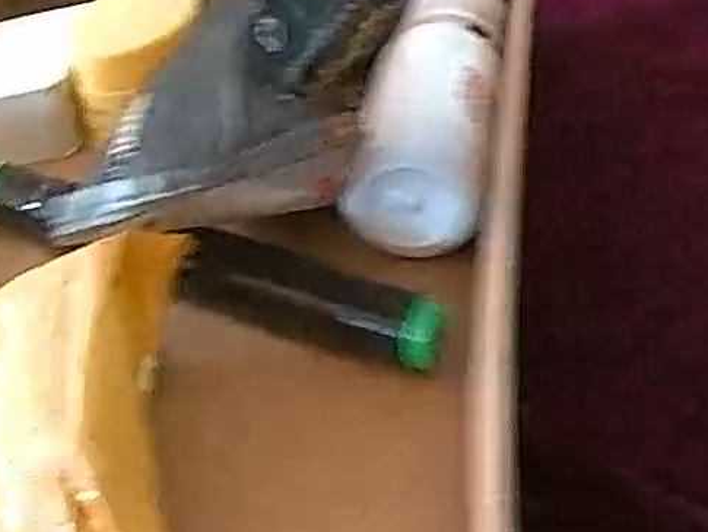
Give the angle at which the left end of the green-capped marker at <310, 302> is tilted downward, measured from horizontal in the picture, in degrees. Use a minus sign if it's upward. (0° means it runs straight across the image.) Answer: -19
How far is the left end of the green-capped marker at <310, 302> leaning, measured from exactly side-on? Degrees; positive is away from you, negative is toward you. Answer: 24
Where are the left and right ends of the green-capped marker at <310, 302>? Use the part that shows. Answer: <182, 255> and <442, 345>
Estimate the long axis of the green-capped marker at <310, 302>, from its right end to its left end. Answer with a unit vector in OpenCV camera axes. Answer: (-0.89, -0.27, 0.37)
